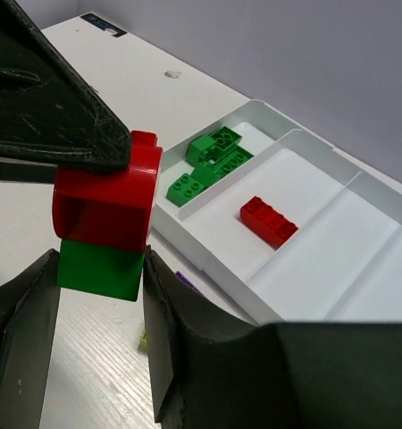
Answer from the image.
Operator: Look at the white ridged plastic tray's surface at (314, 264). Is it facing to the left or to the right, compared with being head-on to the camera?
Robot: right
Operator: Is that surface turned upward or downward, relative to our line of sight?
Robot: up
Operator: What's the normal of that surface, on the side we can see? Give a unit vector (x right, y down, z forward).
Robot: (0.26, -0.60, -0.76)
